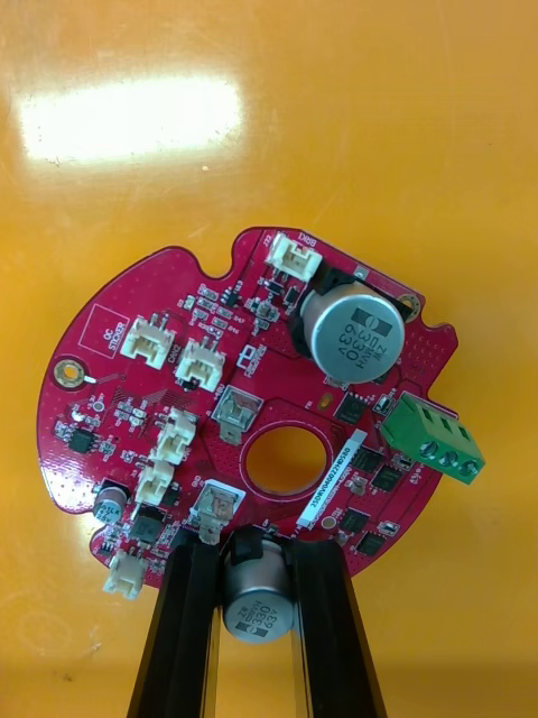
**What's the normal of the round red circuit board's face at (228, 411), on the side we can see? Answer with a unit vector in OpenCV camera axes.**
[0.05, 0.34, -0.94]

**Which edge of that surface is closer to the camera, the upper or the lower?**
The upper edge

